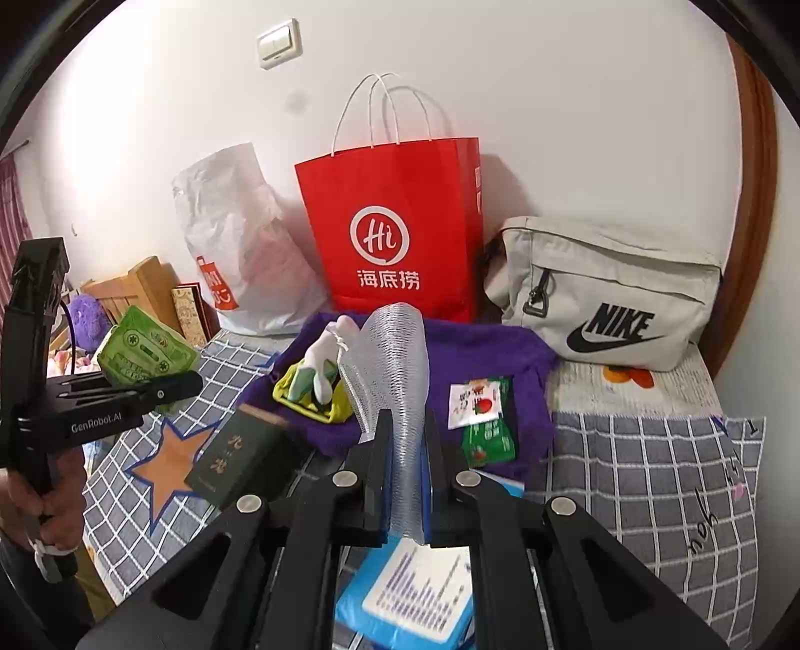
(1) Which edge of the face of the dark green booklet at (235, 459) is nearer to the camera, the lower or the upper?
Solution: Lower
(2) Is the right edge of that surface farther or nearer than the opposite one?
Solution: Nearer
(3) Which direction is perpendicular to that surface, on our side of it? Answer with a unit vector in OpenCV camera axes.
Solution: x=-0.12, y=-0.81, z=-0.58
